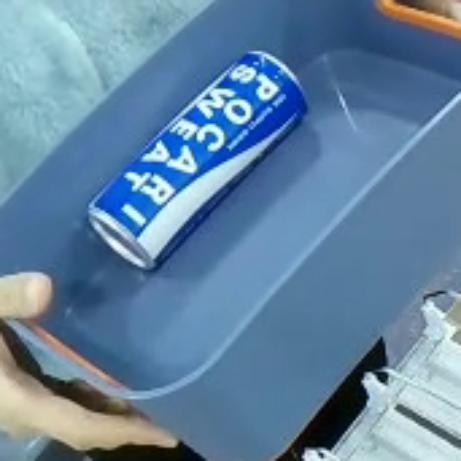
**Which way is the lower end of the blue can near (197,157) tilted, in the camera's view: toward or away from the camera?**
Toward

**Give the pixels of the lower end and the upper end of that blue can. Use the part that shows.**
(113,249) and (285,68)

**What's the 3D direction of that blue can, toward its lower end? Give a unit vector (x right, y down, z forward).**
[-0.63, 0.72, -0.28]

